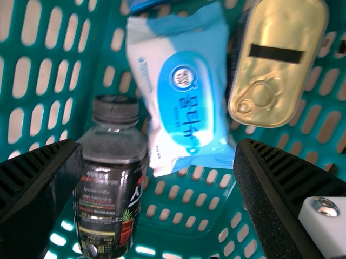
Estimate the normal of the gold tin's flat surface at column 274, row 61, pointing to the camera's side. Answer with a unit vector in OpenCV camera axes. x=-0.03, y=0.33, z=-0.94
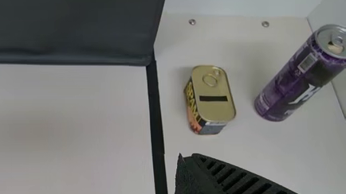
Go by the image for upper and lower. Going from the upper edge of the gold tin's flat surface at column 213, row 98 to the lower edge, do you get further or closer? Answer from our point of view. closer
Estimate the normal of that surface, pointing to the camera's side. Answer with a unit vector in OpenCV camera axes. x=0.19, y=-0.54, z=-0.82
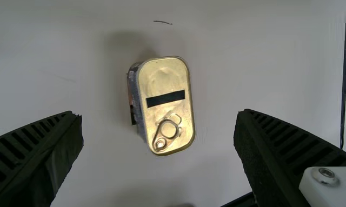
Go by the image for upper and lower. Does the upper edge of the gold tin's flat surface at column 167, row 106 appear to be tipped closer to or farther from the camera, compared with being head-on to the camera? closer
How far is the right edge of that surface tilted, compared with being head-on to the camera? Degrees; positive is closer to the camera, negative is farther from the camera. -25
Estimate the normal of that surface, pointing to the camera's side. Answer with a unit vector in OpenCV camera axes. x=0.44, y=0.14, z=-0.89
